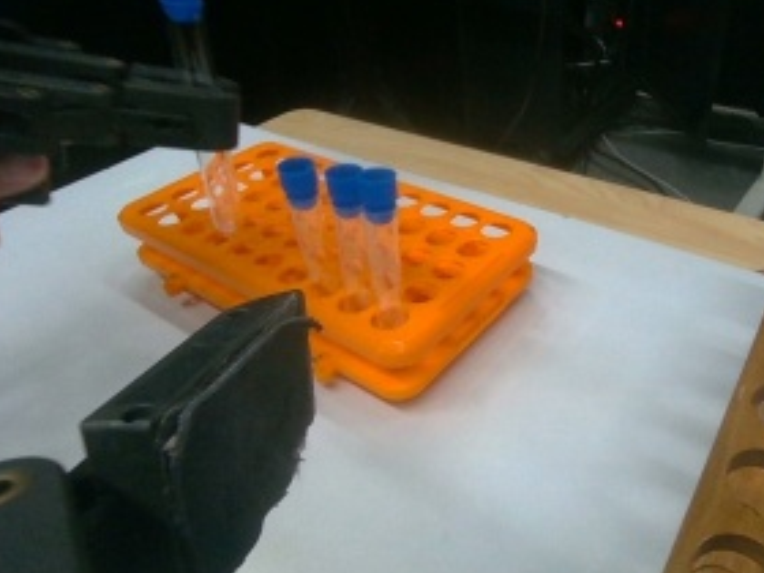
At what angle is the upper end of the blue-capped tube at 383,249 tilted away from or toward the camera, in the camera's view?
34° toward.
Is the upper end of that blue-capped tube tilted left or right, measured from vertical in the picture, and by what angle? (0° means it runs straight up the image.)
5° left.
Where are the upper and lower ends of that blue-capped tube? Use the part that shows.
376,168 and 391,328
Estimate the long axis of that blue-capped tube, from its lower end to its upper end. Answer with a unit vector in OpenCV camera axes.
[-0.08, -0.80, -0.60]
